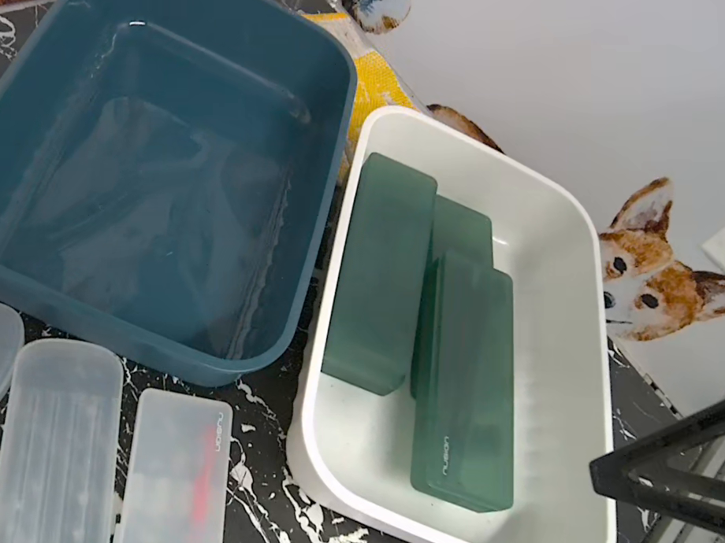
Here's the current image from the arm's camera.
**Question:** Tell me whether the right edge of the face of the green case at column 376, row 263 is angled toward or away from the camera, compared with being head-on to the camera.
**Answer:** Away

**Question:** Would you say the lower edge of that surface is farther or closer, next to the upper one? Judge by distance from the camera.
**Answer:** Closer

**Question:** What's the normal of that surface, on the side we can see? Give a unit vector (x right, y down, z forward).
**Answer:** (0.46, -0.51, -0.73)

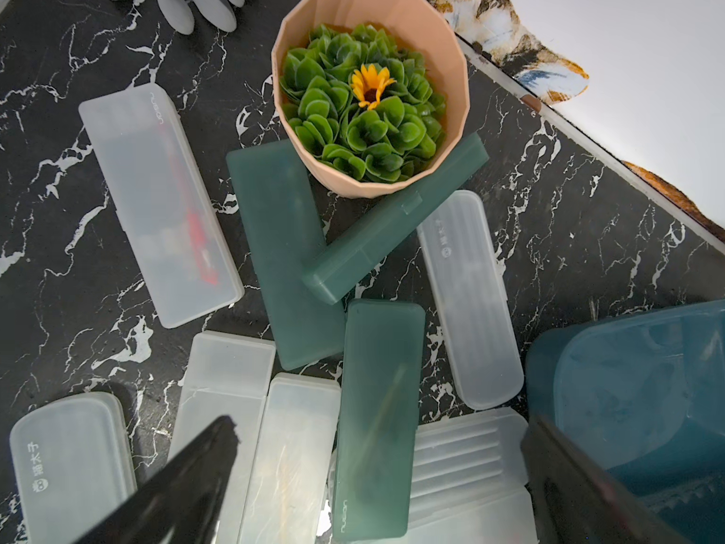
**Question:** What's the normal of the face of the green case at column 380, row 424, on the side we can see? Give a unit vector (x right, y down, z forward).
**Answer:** (0.15, -0.04, -0.99)

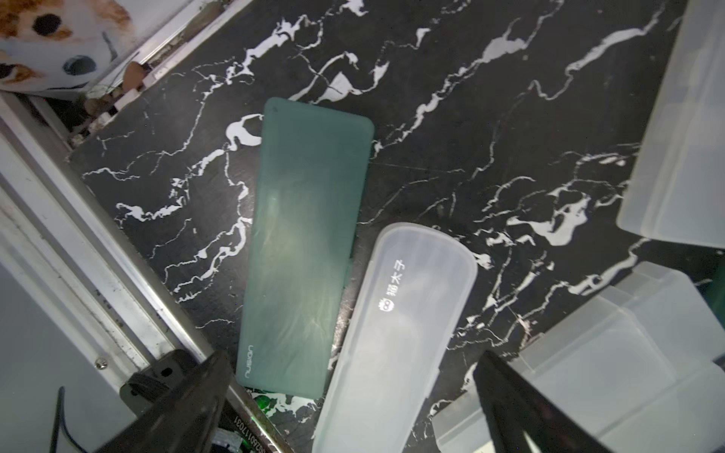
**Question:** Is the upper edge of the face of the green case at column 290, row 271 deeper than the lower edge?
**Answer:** No

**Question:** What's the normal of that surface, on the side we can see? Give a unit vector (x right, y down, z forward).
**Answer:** (0.07, 0.23, -0.97)

